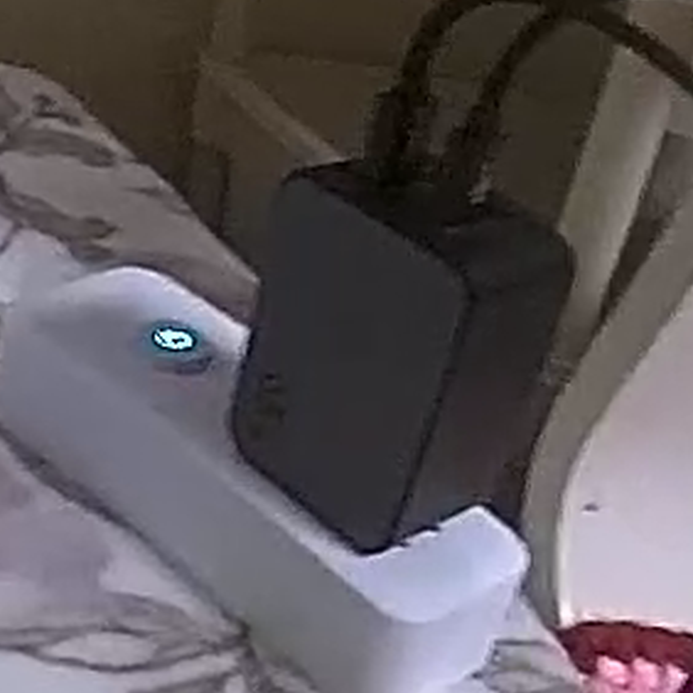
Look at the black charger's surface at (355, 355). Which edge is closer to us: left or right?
the right edge
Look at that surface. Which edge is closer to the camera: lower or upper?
the upper edge
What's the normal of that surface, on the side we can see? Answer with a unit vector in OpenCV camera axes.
x=-0.58, y=0.29, z=-0.76
